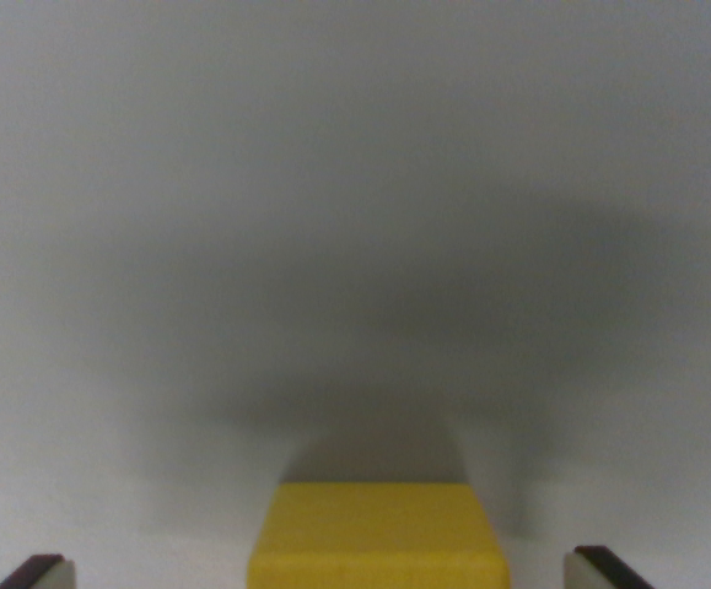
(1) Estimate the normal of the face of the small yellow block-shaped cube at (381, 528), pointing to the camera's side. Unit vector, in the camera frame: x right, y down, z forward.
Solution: x=-0.02, y=-1.00, z=-0.08
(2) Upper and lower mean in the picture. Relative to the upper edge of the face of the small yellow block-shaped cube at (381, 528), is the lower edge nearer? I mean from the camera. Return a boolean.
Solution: true
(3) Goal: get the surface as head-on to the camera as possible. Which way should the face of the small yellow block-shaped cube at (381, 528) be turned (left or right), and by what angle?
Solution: 0°
